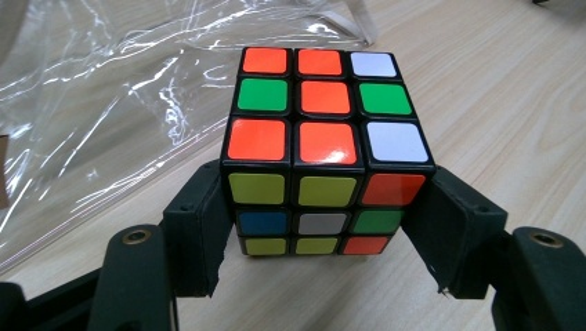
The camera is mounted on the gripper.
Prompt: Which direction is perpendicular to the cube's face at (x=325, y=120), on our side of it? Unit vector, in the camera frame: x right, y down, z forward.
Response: (0.05, -0.54, -0.84)

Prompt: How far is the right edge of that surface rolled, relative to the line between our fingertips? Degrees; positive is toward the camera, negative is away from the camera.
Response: -3

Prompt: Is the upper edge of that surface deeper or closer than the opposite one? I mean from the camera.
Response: Deeper.

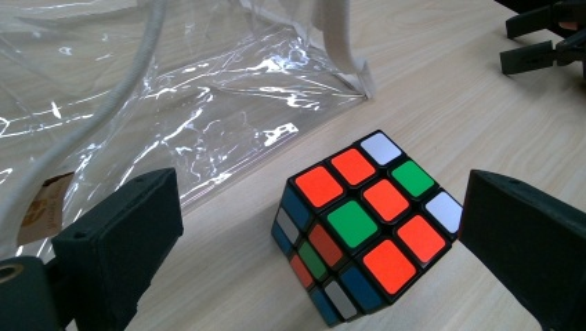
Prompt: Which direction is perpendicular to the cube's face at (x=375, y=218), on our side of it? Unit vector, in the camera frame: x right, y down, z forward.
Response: (0.17, -0.56, -0.81)

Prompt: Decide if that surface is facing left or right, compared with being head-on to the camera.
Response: Right.

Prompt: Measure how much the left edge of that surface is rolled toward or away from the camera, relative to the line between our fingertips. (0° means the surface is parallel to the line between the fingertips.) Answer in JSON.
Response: {"direction": "toward", "degrees": 10}

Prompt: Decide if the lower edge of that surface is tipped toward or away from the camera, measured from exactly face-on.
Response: Toward.

